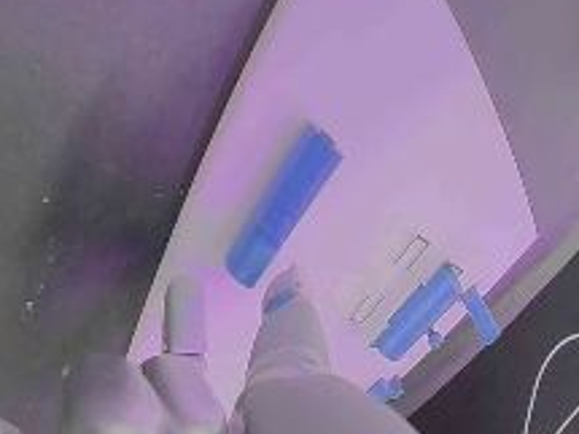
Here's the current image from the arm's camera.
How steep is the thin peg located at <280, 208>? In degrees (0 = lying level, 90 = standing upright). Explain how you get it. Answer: Ends: upper <327, 136>; lower <236, 279>
Axis, lower to upper (right, down, forward): x=0.61, y=-0.76, z=-0.22
Up: x=0.48, y=0.64, z=-0.60
Result: 4 degrees
